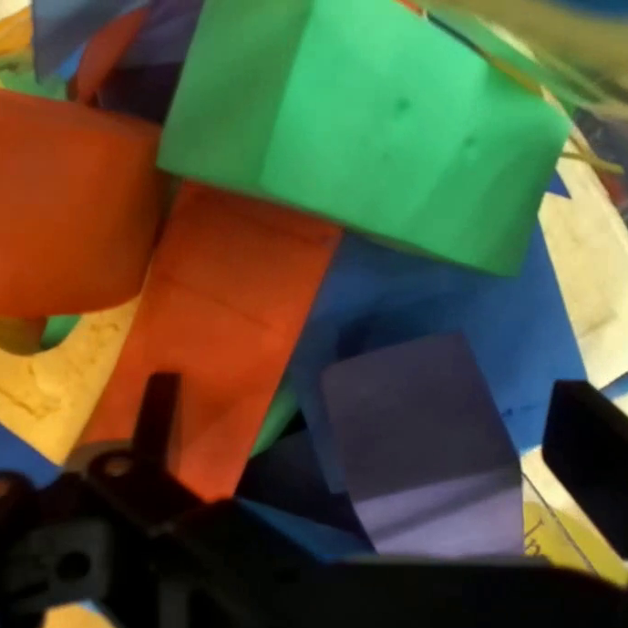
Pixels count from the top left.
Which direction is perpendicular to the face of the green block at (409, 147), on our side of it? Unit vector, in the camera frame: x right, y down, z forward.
(0.58, 0.29, -0.76)
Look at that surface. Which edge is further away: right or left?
Right.
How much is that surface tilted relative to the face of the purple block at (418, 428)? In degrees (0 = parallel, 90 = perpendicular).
69°.
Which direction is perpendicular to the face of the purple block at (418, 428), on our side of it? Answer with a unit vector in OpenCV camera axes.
(-0.17, -0.56, -0.81)
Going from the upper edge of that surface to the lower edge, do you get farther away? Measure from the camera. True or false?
False.
